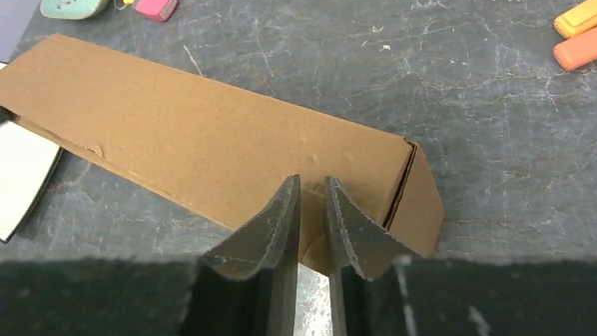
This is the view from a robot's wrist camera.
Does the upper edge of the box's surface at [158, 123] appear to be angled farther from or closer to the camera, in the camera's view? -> farther
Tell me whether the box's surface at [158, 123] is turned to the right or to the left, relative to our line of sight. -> left
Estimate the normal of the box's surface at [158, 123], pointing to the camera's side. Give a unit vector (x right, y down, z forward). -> x=-0.29, y=-0.41, z=-0.87
